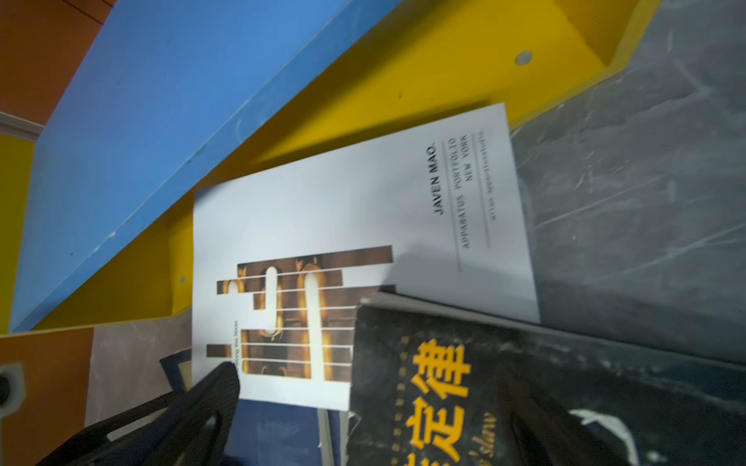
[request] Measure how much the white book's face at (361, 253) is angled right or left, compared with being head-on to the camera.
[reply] Left by 22 degrees.
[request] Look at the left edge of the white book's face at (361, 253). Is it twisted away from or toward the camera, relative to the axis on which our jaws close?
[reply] Away.
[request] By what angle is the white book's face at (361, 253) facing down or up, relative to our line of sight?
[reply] 0 degrees.
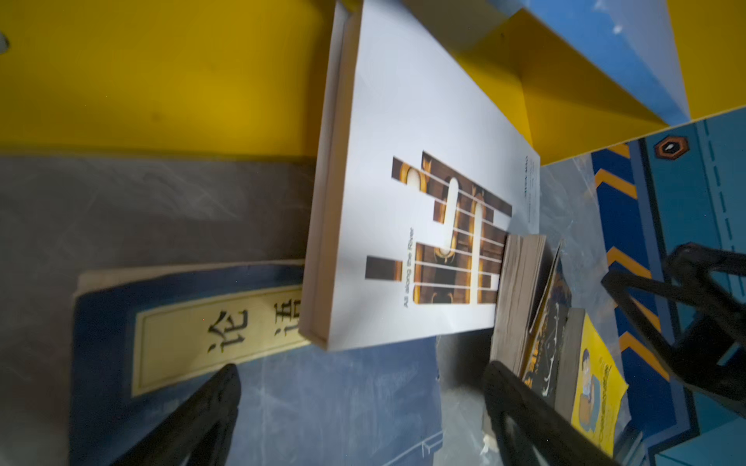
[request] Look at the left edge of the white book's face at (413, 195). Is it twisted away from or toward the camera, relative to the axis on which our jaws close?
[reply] Toward.
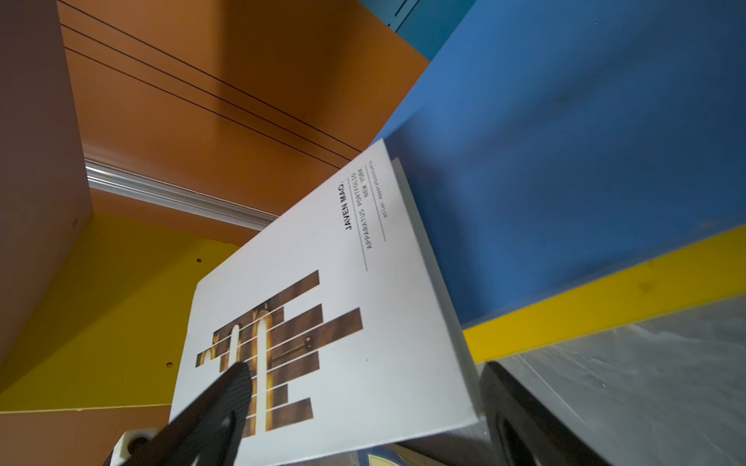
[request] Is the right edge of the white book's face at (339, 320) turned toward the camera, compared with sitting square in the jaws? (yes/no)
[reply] Yes.
